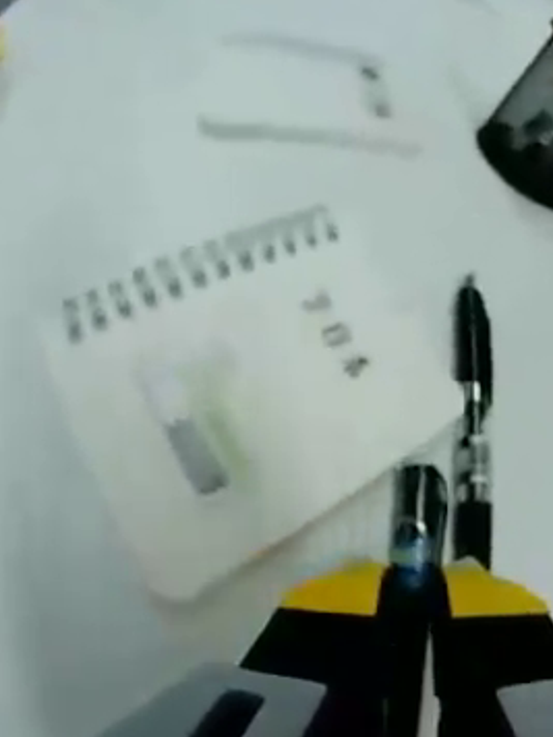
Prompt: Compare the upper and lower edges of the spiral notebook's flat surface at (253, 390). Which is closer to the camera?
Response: lower

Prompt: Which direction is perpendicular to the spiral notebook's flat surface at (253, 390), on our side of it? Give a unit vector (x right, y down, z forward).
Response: [0.17, -0.39, -0.91]

